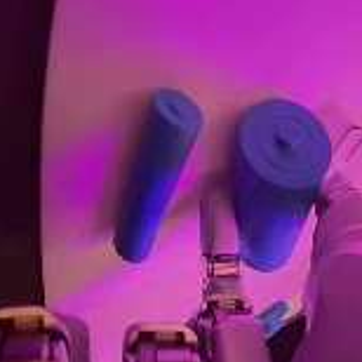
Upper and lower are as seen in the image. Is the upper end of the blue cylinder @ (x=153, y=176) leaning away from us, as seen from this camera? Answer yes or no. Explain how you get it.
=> Ends: upper (x=184, y=95); lower (x=125, y=259)
Axis, lower to upper (right, down, forward): (0.37, -0.71, -0.60)
Result: no
